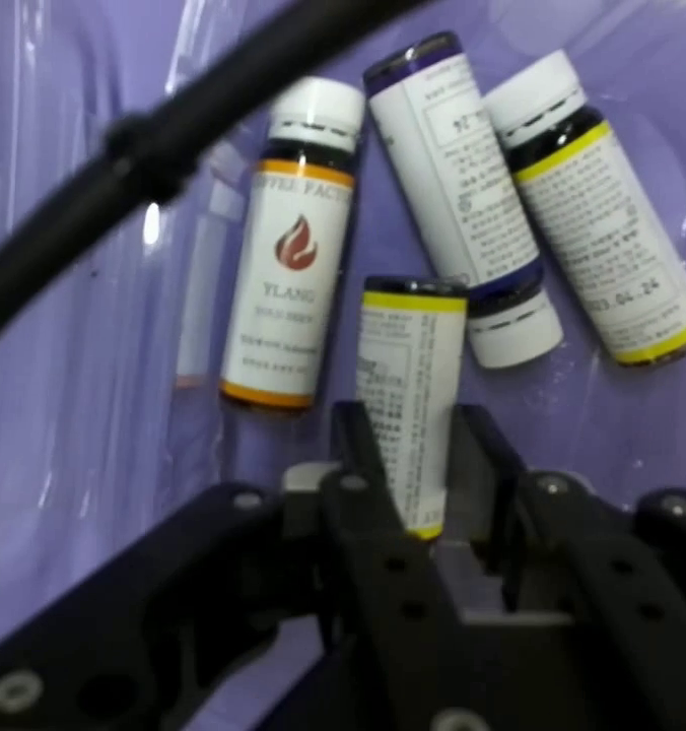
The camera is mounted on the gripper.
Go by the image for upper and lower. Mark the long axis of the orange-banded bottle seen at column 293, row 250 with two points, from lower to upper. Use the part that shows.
column 264, row 410 and column 323, row 78

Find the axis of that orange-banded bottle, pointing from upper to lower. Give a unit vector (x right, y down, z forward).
[-0.18, 0.98, 0.12]

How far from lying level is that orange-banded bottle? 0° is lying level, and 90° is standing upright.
1°

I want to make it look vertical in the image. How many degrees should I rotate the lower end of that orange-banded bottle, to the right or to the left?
turn it right by 10°

